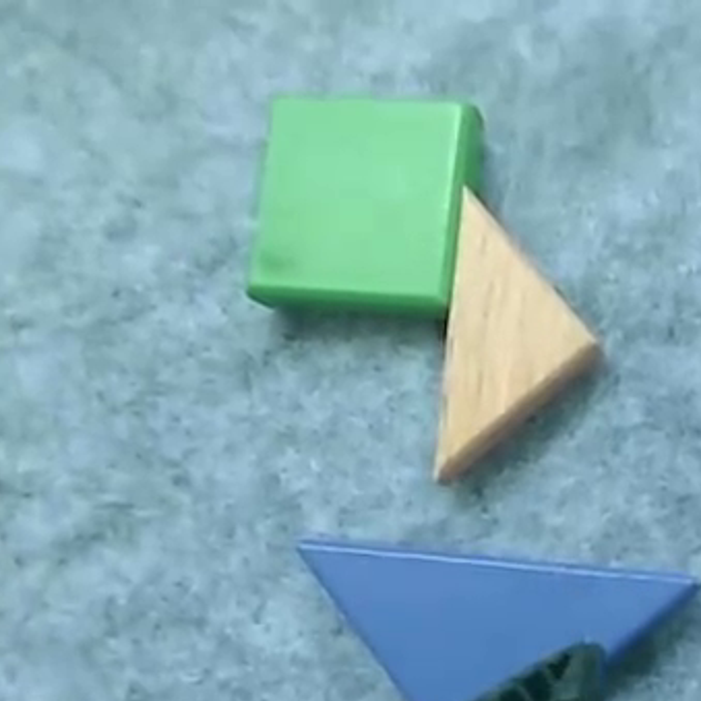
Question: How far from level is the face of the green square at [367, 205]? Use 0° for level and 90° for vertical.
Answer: 1°

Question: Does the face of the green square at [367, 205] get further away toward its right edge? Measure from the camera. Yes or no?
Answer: no

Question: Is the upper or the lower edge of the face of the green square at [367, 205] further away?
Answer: upper

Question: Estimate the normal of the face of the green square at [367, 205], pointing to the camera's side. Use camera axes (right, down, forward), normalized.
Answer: [-0.43, -0.23, -0.87]

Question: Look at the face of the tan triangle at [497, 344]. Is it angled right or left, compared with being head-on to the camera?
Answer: left

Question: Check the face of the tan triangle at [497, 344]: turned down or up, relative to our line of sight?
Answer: up

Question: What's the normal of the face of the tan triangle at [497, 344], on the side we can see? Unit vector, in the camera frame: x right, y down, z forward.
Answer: [-0.42, -0.22, -0.88]

